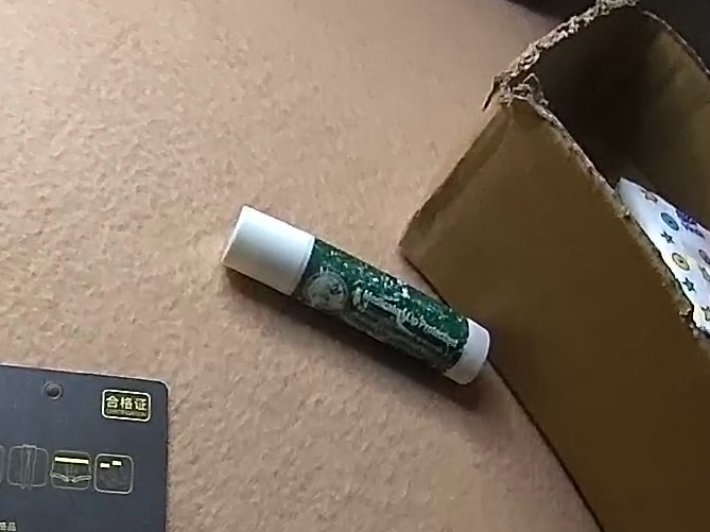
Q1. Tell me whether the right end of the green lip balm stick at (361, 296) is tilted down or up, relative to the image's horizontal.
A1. down

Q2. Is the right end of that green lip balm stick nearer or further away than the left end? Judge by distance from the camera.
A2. further away

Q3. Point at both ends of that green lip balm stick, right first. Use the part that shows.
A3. (487, 365) and (230, 234)

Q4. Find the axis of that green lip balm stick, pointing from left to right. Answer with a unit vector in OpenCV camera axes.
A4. (0.88, 0.41, 0.22)

